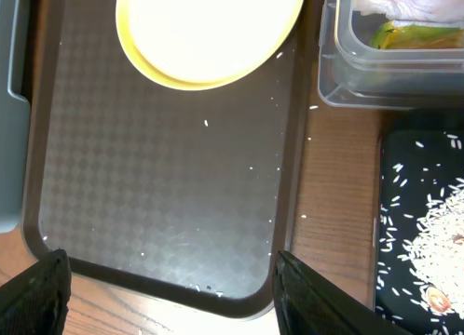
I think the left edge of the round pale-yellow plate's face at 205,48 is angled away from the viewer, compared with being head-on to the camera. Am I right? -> yes
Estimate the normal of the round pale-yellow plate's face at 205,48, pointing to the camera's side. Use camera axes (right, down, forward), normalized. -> [-0.14, -0.03, -0.99]
